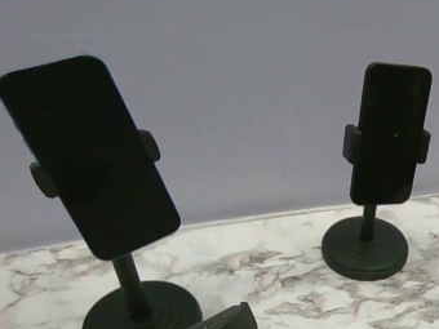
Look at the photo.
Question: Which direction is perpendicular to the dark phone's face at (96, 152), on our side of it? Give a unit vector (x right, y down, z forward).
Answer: [0.23, 0.15, -0.96]

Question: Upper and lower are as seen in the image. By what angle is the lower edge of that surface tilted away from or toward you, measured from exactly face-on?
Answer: 8 degrees away

